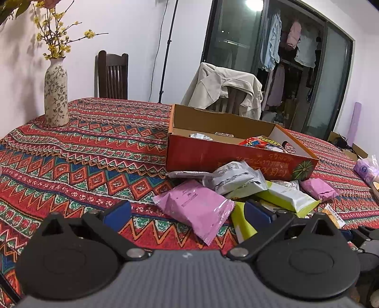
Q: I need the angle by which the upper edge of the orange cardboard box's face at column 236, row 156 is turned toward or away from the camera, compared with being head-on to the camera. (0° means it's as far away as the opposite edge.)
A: 33° toward
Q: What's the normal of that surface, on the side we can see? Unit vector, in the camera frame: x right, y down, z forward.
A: (0.04, 0.51, -0.86)
